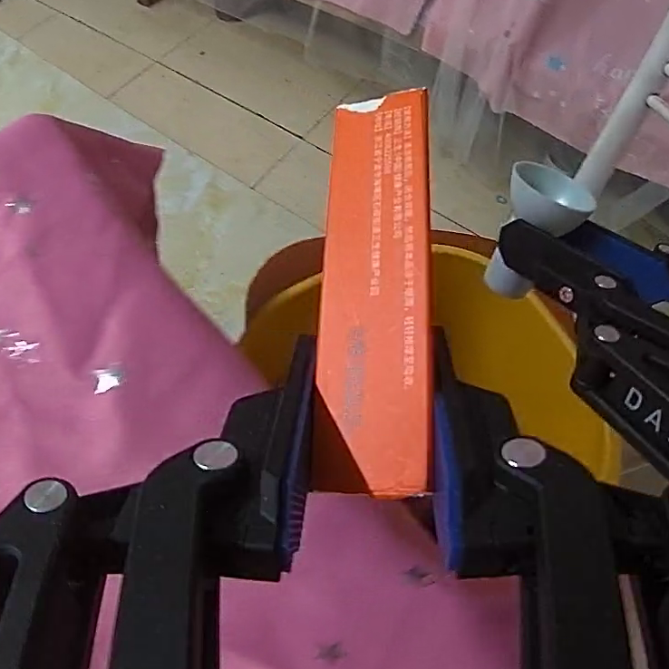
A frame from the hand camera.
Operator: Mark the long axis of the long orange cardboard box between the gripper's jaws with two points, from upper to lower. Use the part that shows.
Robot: [382, 88] and [369, 497]
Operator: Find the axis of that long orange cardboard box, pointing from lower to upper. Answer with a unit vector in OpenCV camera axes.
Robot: x=0.06, y=-0.95, z=0.30
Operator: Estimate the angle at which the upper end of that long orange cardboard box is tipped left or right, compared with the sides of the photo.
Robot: right by 2 degrees
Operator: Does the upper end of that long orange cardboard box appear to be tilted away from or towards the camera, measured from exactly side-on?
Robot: away
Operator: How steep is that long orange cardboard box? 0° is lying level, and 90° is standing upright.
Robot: 6 degrees
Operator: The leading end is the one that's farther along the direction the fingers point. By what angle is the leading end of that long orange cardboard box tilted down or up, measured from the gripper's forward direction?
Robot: up by 44 degrees
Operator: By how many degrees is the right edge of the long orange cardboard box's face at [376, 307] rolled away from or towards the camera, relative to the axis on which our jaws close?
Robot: towards by 22 degrees
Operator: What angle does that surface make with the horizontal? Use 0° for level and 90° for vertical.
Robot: 29 degrees
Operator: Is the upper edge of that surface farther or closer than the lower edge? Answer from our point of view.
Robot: farther
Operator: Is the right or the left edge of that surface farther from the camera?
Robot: left
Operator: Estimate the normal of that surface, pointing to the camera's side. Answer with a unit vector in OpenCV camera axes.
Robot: x=-0.42, y=-0.30, z=-0.86
